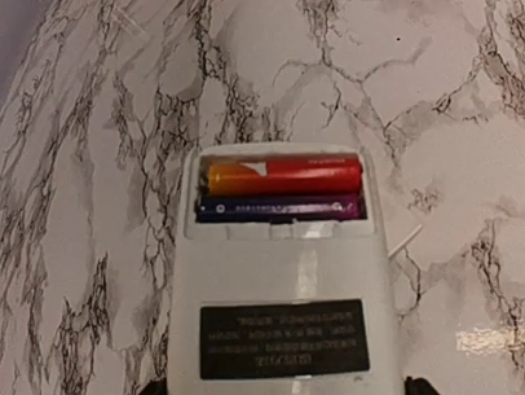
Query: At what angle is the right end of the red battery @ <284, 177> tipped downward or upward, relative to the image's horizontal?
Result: upward by 5 degrees
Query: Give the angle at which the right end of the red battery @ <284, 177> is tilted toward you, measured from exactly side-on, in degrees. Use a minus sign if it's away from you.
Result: -4
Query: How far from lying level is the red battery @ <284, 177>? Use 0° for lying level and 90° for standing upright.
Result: 27 degrees
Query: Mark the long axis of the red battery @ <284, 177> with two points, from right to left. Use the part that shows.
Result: <361, 170> and <207, 184>
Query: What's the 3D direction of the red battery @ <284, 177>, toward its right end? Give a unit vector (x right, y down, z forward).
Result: x=1.00, y=-0.09, z=0.02
